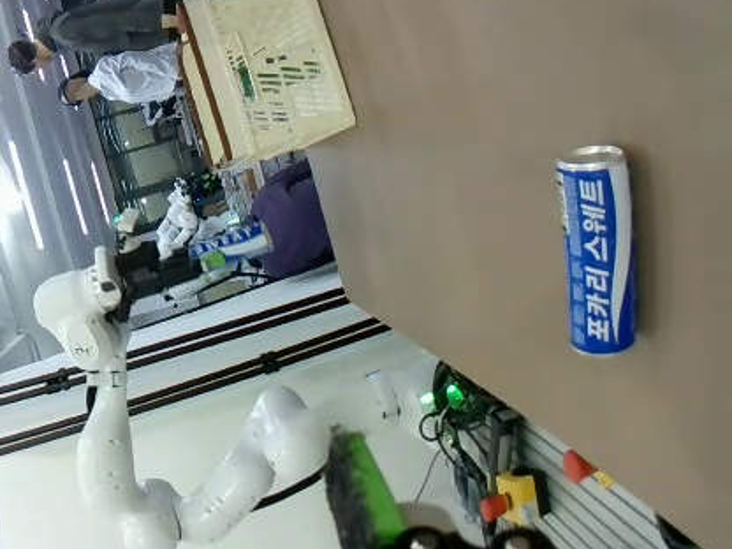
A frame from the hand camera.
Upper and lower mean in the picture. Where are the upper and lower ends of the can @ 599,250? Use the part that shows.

586,146 and 605,355

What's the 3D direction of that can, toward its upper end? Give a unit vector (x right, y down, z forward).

x=-0.21, y=-0.92, z=-0.32

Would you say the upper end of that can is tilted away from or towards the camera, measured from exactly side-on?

Towards the camera.

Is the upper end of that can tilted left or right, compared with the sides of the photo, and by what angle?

5° left.

